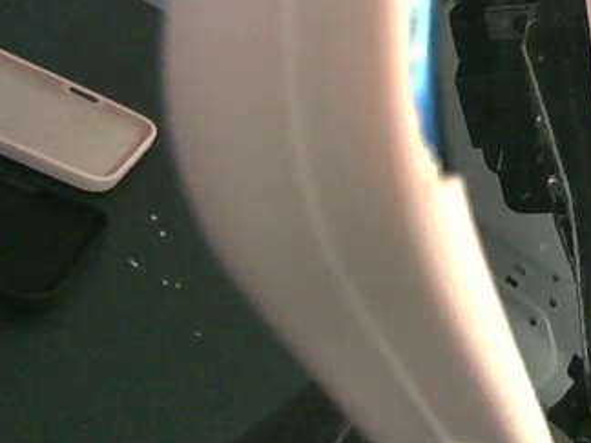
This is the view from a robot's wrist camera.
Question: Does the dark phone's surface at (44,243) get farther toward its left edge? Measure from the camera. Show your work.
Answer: Normal (right, down, forward): [0.40, -0.67, -0.62]
Result: no

